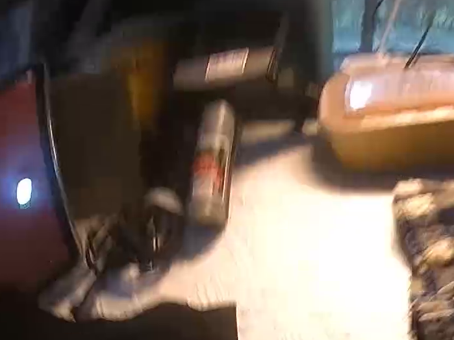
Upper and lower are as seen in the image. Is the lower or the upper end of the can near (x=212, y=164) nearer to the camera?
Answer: lower
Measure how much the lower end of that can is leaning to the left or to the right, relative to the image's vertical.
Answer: 5 deg left
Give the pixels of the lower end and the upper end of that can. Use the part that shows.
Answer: (x=208, y=228) and (x=220, y=100)
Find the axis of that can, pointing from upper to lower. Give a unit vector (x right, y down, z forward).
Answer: (-0.01, 0.90, -0.44)
